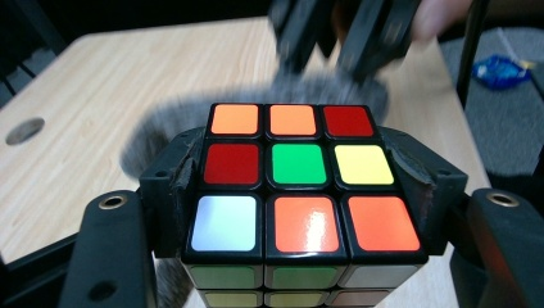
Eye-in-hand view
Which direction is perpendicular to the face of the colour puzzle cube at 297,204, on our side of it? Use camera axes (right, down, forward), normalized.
(0.01, -0.63, -0.78)
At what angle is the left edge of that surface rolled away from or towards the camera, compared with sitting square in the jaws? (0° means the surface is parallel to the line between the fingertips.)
1° towards
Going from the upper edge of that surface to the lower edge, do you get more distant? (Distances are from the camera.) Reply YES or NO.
NO
